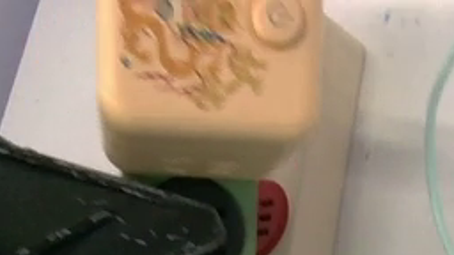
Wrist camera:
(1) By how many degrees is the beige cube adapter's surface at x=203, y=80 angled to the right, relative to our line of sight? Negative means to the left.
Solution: 4
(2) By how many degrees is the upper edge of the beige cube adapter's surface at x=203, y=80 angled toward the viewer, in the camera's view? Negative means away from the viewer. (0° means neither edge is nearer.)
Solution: -5
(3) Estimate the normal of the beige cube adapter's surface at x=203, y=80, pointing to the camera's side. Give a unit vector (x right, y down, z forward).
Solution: (0.10, -0.03, -0.99)
